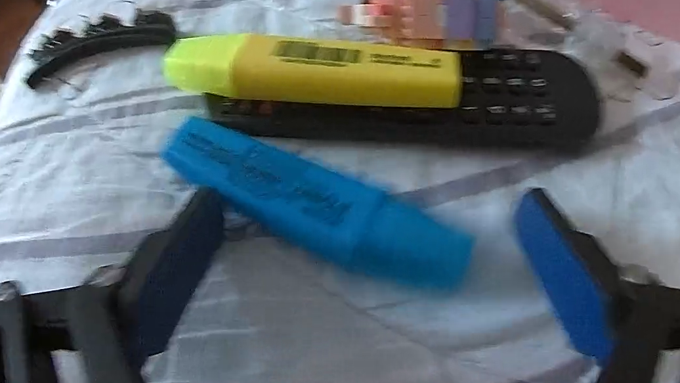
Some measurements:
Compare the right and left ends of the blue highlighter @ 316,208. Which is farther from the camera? Left.
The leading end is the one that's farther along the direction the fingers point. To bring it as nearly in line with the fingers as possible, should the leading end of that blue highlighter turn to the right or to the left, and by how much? Turn it 65° right.
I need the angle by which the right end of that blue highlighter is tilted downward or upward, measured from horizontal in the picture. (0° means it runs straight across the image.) 26° down.
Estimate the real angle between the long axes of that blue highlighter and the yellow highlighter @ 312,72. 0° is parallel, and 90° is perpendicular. 21°.
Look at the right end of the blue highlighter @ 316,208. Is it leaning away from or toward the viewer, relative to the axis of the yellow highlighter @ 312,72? Toward.
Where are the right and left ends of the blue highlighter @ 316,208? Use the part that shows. 465,273 and 174,130
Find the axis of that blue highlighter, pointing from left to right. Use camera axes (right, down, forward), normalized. x=0.86, y=0.40, z=-0.30
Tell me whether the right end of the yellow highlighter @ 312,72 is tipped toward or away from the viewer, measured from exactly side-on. Toward.
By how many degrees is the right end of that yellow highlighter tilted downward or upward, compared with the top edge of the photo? 4° down.
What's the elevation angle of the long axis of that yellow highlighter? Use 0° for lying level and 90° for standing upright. 0°.
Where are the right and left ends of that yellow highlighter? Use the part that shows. 461,84 and 164,61
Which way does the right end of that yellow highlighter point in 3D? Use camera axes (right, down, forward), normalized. x=0.99, y=0.10, z=-0.12
